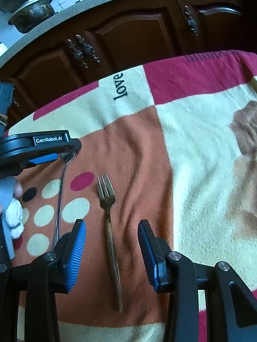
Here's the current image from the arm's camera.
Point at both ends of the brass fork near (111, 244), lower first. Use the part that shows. (120, 312) and (103, 174)
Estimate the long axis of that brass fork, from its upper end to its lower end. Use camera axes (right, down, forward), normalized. [0.18, 0.74, -0.65]
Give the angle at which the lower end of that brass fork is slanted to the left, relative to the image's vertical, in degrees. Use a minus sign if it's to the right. -7
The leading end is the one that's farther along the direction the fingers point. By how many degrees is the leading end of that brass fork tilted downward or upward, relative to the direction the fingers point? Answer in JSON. {"direction": "up", "degrees": 37}
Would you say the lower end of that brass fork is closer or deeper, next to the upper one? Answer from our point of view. Closer
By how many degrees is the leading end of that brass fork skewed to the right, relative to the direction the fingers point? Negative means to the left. -8
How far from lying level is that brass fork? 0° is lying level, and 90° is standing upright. 0 degrees
